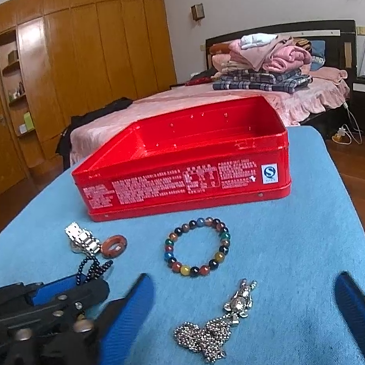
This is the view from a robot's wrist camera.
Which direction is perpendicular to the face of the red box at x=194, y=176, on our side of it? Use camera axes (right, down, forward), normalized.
[-0.18, 0.47, -0.86]
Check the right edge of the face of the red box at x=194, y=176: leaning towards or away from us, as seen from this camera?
towards
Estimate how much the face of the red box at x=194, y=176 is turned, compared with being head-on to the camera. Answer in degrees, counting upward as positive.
-27
